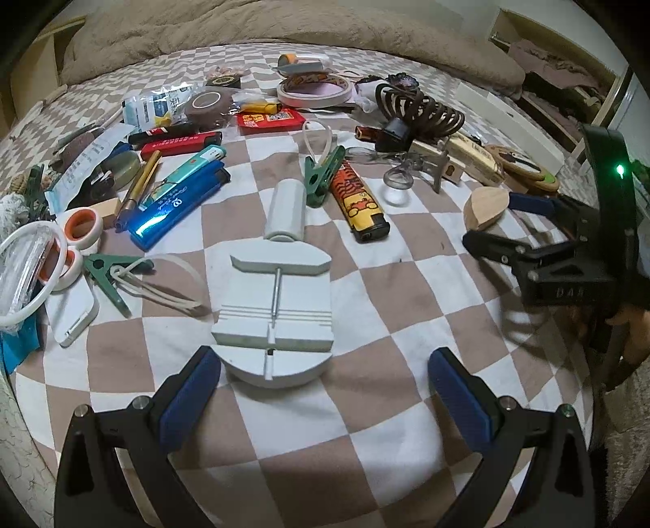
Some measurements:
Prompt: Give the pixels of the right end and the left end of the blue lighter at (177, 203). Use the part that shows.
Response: (225, 168) and (133, 242)

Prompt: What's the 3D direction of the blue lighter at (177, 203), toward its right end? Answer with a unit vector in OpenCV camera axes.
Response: [0.50, -0.67, 0.55]

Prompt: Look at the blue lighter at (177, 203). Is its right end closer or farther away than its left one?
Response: Farther away

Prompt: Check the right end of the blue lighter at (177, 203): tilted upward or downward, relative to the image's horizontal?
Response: Upward

